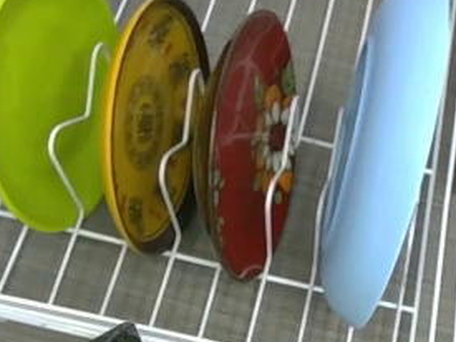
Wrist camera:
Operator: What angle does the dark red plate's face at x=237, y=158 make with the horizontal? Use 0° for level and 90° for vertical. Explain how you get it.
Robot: Normal (right, down, forward): x=0.90, y=0.07, z=-0.44
Up: x=0.05, y=-0.49, z=-0.87
Result: 67°
